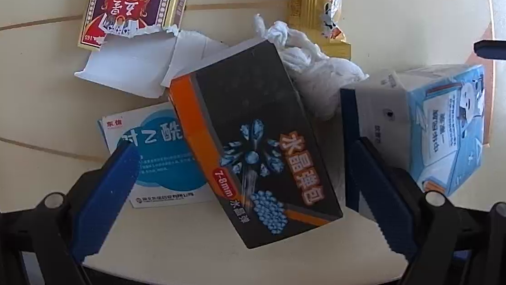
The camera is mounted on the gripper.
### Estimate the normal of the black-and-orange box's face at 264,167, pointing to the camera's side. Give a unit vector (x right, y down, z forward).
(0.00, 0.37, -0.93)

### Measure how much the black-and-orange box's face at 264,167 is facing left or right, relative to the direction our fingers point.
2° left.

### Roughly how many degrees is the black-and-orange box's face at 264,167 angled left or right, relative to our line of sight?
2° right.

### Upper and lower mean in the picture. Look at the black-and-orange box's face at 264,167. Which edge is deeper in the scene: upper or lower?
Lower.

